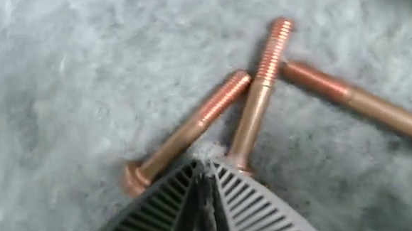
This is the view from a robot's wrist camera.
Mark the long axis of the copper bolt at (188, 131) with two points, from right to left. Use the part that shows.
(248, 74) and (126, 191)
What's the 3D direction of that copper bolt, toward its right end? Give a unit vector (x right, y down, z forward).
x=0.72, y=-0.69, z=-0.10
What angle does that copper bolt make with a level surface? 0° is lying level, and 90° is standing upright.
4 deg
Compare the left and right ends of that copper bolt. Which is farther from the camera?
left
